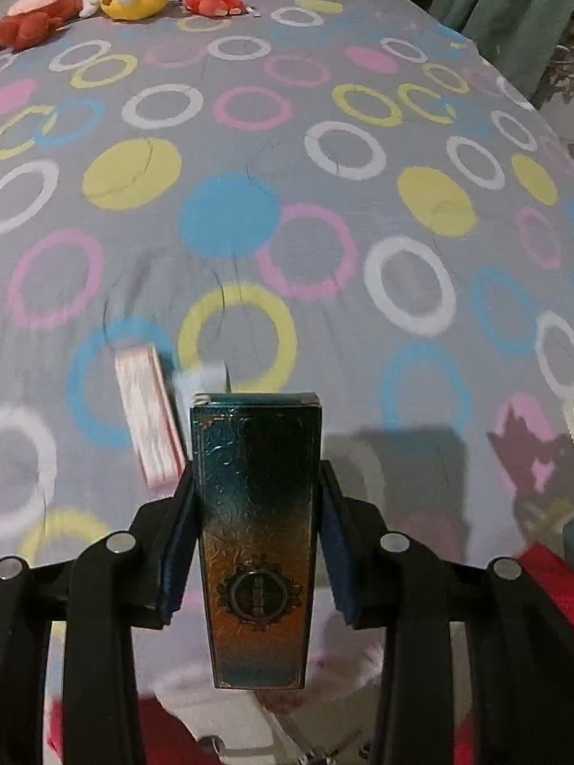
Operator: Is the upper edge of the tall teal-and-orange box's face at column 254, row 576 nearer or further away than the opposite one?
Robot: Nearer
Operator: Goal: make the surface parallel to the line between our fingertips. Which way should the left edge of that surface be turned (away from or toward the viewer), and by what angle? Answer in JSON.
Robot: {"turn": "toward", "degrees": 2}
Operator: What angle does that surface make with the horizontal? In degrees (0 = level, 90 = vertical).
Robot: 22°
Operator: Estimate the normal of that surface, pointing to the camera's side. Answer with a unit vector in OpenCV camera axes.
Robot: x=0.06, y=0.13, z=-0.99
